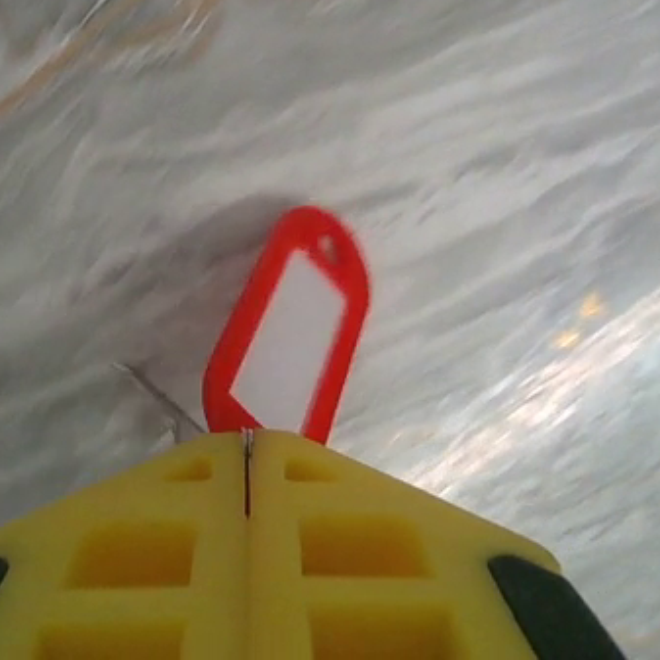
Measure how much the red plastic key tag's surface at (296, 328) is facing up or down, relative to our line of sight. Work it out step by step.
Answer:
Normal (right, down, forward): (0.57, -0.04, -0.82)
Result: Up by 3 degrees
